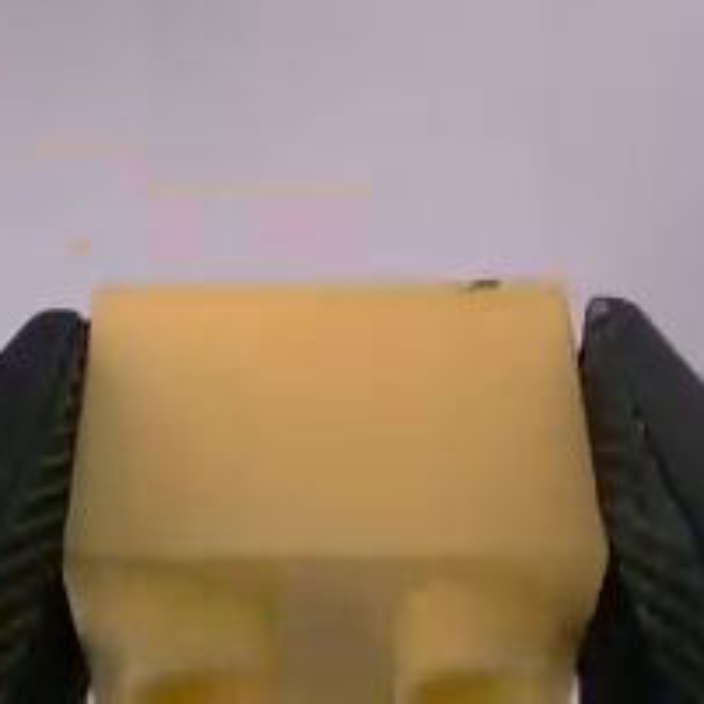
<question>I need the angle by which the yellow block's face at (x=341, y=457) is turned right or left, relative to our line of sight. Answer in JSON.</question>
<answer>{"direction": "none", "degrees": 0}</answer>
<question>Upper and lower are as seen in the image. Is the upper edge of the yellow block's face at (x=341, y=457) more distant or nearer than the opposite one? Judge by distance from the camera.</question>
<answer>More distant</answer>
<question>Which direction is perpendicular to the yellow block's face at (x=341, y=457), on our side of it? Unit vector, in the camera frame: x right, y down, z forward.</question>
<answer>(0.01, -0.53, -0.85)</answer>
